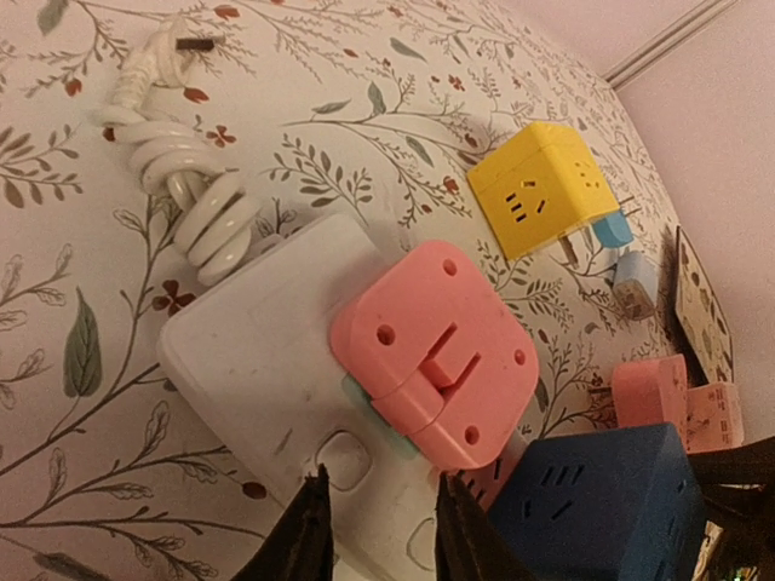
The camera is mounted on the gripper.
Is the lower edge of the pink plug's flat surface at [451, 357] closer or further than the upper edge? Closer
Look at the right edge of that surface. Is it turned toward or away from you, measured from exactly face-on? Away
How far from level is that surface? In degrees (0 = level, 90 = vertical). 2°
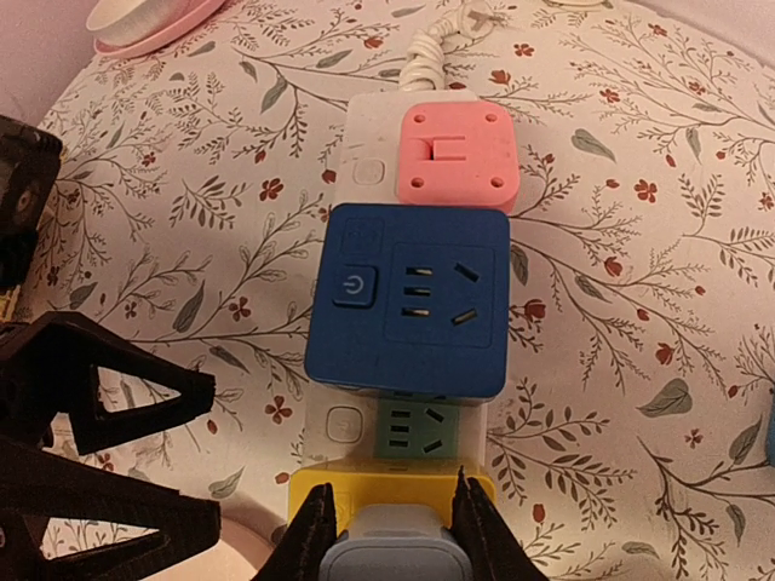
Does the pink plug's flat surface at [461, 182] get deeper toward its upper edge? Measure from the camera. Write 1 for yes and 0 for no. 1
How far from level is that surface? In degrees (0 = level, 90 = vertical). 1°
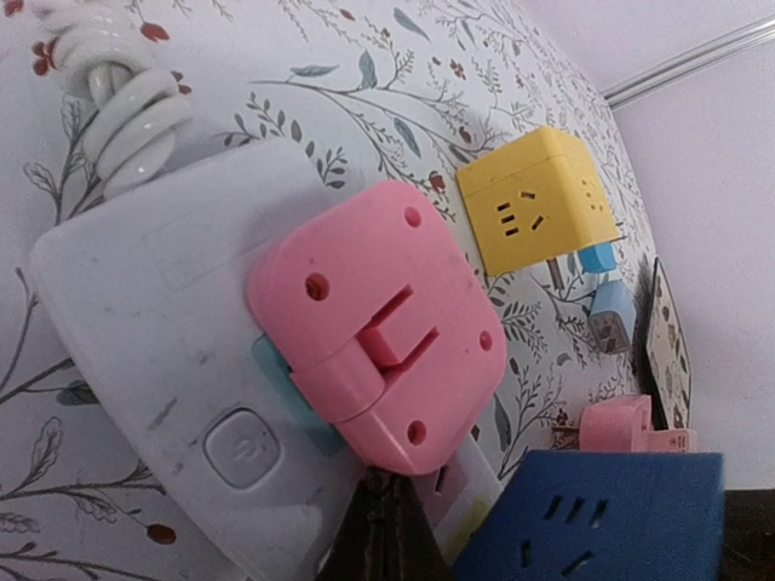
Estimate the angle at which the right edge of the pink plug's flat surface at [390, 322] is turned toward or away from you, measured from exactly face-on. Away by 39°
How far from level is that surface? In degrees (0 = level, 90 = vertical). 2°
